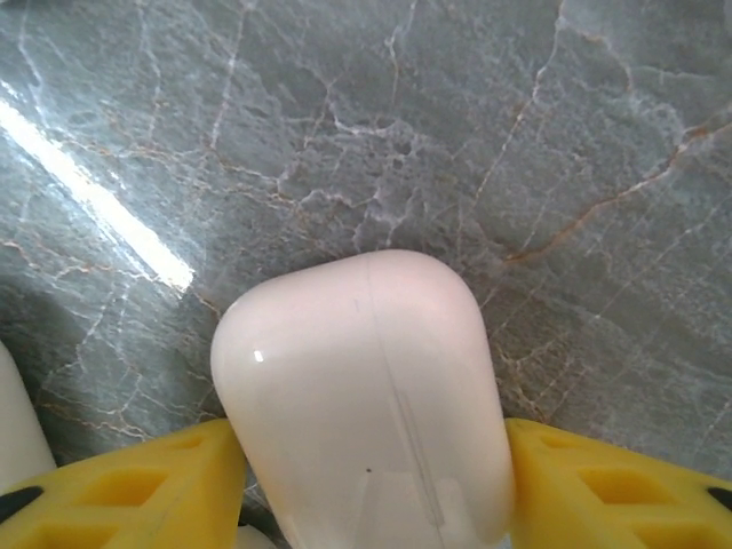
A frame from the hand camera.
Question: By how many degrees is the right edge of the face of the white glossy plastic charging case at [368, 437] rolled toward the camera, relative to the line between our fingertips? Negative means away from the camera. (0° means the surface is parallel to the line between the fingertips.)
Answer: 0

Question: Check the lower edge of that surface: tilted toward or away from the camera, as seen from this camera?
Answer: Away

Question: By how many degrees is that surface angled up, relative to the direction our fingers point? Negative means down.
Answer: 7

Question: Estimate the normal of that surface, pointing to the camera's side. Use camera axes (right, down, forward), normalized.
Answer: (-0.01, 0.33, -0.94)

